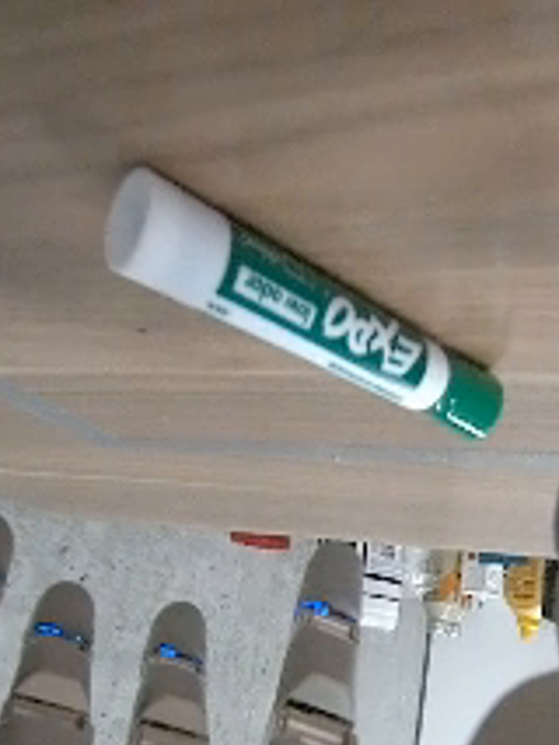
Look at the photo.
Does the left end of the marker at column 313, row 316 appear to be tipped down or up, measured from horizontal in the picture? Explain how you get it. Ends: left column 110, row 210; right column 498, row 414
Result: up
